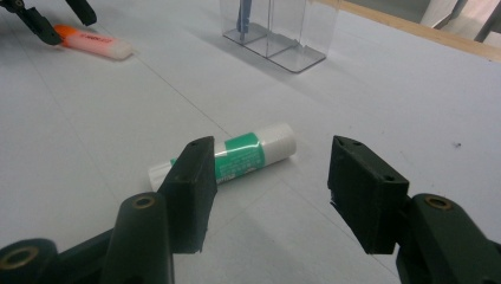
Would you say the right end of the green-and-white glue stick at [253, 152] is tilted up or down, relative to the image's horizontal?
up
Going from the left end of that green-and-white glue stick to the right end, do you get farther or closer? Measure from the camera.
farther
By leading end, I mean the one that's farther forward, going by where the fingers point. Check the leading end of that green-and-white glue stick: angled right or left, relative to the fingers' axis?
right
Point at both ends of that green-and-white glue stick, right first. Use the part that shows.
[295, 135] and [211, 169]
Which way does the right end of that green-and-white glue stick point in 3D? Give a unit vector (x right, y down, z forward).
(0.87, -0.34, 0.35)
